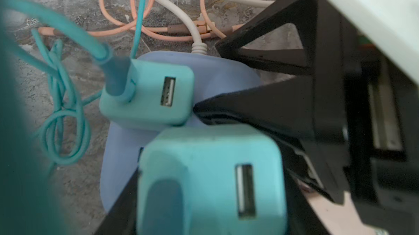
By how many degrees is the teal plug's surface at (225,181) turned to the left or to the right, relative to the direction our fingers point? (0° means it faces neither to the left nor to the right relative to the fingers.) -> 5 deg right
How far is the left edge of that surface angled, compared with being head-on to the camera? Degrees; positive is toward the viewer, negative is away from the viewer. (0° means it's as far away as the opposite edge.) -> 8
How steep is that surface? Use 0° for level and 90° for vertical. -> 5 deg
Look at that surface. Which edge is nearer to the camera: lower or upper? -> upper
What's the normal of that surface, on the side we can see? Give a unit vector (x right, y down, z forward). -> [0.07, 0.08, -0.99]
